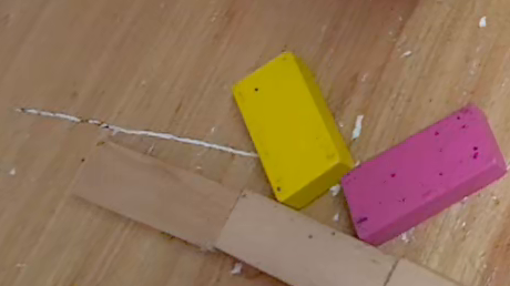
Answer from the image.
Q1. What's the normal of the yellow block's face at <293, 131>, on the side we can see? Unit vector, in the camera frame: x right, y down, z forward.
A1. [-0.58, -0.30, -0.76]

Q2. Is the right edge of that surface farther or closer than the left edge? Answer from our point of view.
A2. Closer.

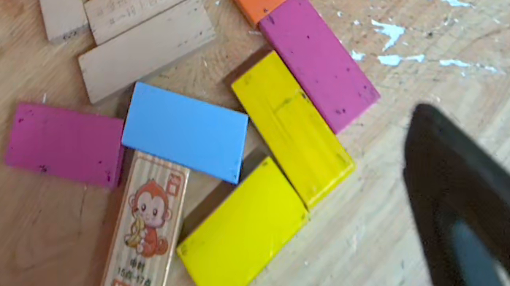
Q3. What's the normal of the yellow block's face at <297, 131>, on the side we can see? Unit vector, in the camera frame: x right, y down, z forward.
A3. [0.00, -0.05, -1.00]

